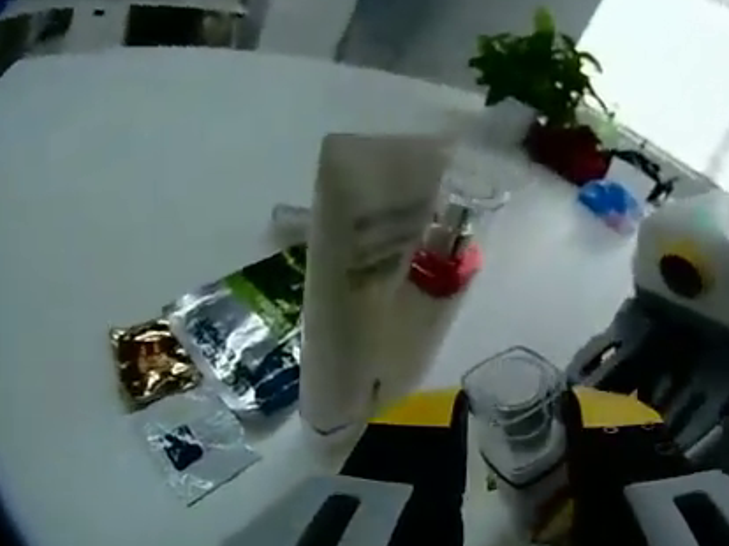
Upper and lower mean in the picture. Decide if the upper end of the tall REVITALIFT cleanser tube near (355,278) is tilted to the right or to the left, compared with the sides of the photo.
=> To the right.
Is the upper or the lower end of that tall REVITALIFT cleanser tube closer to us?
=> The upper end.
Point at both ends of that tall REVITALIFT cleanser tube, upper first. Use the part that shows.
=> (392,121) and (336,436)
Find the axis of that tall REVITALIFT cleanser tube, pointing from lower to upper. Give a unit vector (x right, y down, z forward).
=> [0.17, -0.78, -0.60]
